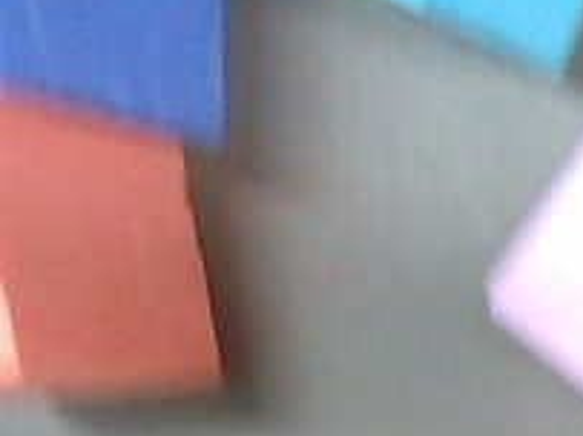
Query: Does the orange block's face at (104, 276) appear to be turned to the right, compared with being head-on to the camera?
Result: Yes
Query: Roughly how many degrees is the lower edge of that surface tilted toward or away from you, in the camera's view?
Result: 14° toward me
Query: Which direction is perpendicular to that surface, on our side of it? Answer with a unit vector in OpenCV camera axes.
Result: (0.75, -0.19, -0.63)
